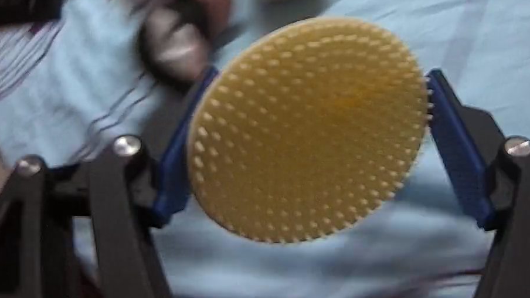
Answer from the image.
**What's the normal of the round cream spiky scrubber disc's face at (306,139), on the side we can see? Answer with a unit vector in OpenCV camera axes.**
x=0.22, y=0.36, z=-0.90

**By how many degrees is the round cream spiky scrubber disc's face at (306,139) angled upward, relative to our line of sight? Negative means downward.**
-21

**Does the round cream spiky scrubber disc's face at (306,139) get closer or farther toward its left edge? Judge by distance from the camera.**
closer

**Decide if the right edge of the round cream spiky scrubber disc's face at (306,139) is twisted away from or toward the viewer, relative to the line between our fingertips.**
away

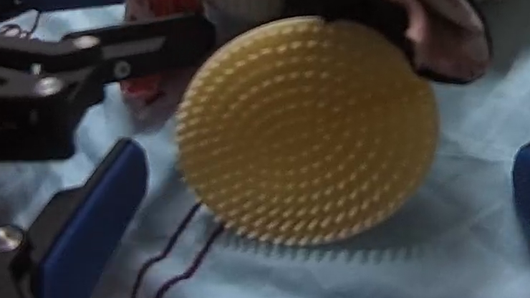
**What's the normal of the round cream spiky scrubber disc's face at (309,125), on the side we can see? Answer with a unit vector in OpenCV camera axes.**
x=-0.24, y=0.31, z=-0.92

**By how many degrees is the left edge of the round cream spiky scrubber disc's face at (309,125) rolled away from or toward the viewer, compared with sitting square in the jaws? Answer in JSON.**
{"direction": "away", "degrees": 6}

